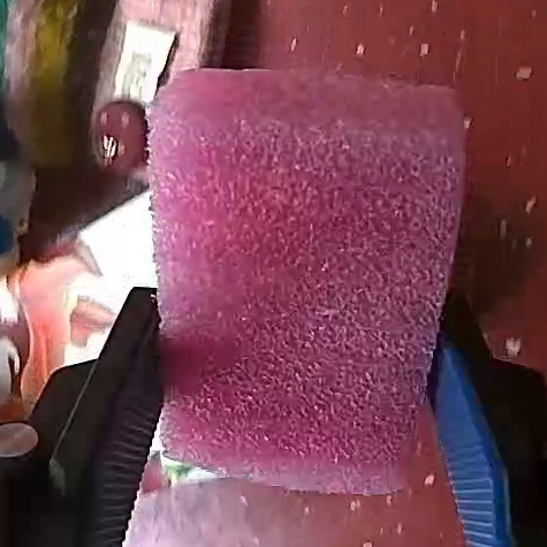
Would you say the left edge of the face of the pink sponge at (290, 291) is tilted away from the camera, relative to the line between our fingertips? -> Yes.
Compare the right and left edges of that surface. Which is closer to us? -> The right edge.
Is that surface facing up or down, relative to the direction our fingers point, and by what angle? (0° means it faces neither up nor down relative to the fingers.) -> Down by 1°.
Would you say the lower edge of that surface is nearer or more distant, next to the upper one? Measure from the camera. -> More distant.
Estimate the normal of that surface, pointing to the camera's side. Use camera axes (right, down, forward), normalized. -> [-0.17, 0.46, -0.87]
